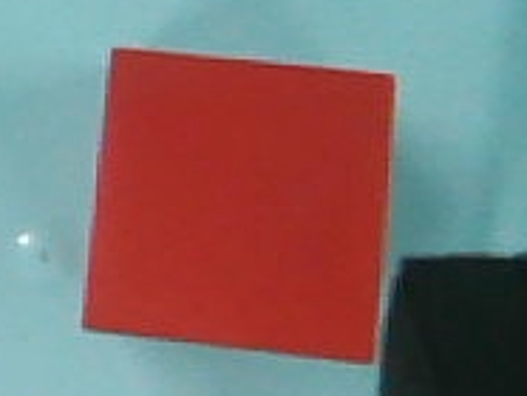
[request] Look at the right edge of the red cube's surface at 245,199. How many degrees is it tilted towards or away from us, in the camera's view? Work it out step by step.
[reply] Normal (right, down, forward): (0.09, -0.08, -0.99)
Result: 5 degrees away
